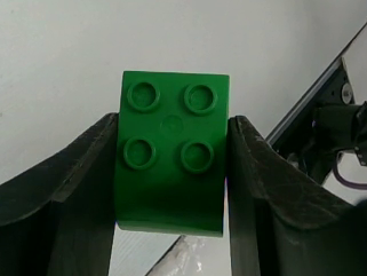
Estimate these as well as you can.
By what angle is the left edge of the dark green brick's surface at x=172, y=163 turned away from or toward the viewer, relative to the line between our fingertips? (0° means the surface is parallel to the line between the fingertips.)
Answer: 3° away
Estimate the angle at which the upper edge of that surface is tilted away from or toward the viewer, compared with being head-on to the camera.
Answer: 1° away
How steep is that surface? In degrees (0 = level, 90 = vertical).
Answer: 49°
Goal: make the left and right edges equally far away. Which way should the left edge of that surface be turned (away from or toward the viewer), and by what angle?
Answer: turn it 5° toward the viewer
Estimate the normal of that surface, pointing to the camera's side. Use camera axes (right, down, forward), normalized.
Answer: (-0.07, -0.07, -1.00)
